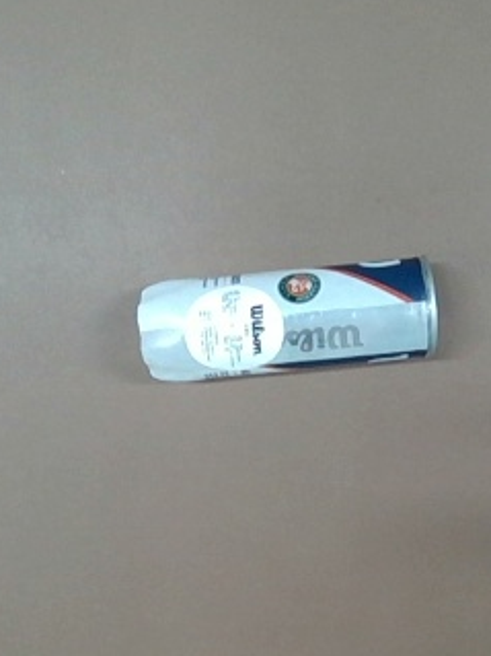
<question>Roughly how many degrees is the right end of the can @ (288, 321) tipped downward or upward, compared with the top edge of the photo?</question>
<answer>6 degrees up</answer>
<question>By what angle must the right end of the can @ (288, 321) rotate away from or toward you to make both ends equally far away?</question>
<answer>turn it 1 degree away from me</answer>
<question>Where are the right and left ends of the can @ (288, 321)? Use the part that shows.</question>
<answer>(436, 307) and (140, 335)</answer>
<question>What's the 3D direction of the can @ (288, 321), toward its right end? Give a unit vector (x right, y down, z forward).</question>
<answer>(0.99, -0.10, -0.07)</answer>
